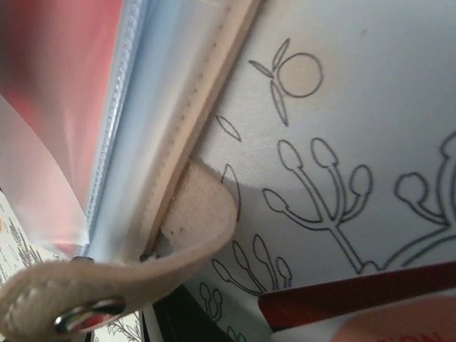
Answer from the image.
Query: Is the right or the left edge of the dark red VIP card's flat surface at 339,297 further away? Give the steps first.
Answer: Normal (right, down, forward): [-0.58, 0.24, -0.78]
Result: Left.
